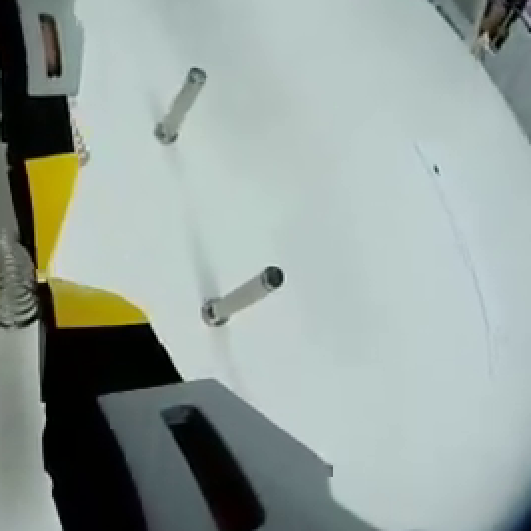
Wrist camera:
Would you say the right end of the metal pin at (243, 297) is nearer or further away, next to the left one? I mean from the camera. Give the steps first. Ends: right (283, 272); left (202, 319)
Axis, left to right (right, down, forward): x=0.57, y=-0.35, z=-0.75
Result: Nearer
